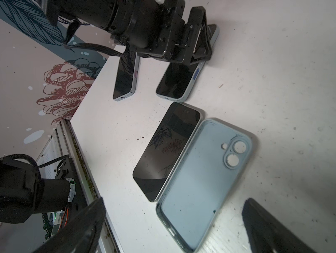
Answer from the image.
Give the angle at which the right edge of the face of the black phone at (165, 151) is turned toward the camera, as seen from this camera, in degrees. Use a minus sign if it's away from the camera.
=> 36
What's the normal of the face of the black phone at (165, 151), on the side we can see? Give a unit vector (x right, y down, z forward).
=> (-0.57, -0.31, -0.76)
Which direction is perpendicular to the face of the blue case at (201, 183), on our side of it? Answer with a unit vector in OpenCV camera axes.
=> (-0.54, -0.32, -0.77)
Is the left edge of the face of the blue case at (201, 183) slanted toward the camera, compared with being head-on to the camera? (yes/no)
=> no
